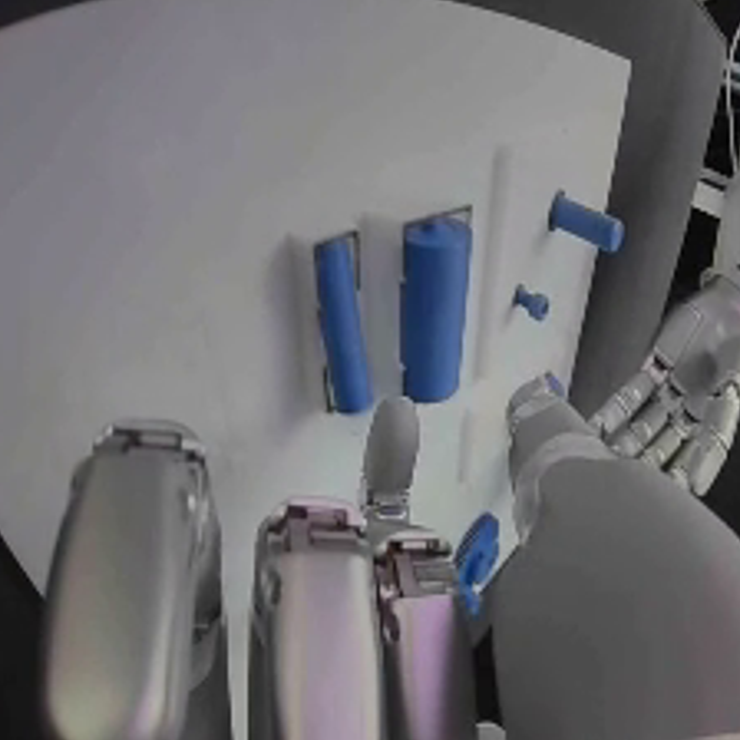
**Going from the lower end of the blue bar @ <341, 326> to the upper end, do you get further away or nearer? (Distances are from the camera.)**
Nearer

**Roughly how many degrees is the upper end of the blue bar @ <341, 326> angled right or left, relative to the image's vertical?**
Left by 8 degrees

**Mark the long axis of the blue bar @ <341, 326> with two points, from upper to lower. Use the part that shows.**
<330, 238> and <354, 412>

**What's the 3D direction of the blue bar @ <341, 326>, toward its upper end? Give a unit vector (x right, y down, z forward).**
[-0.15, -0.91, -0.38]

